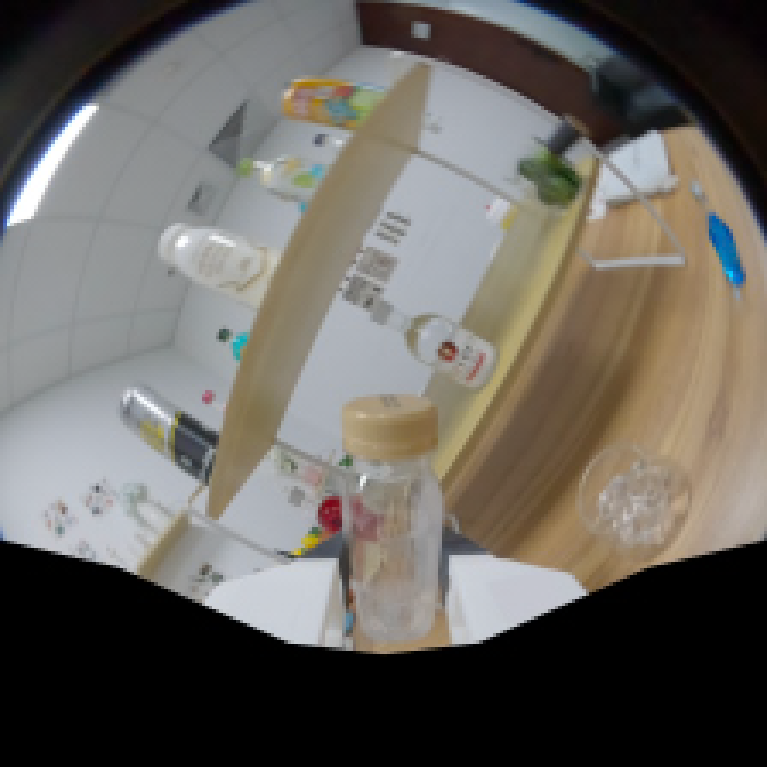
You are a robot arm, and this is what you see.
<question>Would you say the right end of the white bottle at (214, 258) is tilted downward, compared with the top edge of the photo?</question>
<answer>Yes</answer>
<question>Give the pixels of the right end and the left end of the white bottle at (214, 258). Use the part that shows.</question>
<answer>(269, 282) and (161, 237)</answer>
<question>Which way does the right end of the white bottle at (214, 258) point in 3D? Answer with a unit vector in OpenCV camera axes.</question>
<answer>(0.89, 0.45, 0.02)</answer>
